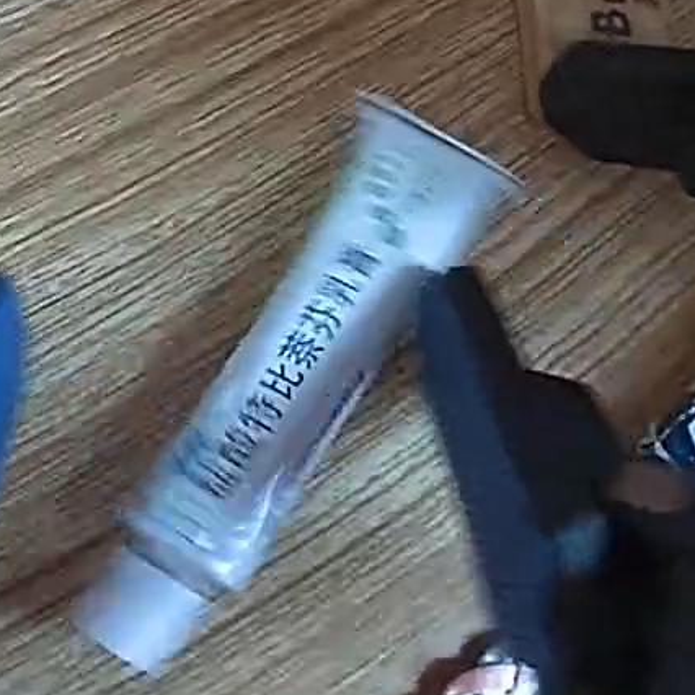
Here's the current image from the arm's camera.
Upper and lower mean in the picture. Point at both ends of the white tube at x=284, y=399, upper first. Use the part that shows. x=443, y=132 and x=113, y=655
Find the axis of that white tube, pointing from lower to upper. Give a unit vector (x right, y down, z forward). x=0.49, y=-0.83, z=0.26
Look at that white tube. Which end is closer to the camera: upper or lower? Lower
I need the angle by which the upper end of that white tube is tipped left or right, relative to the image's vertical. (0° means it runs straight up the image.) 32° right
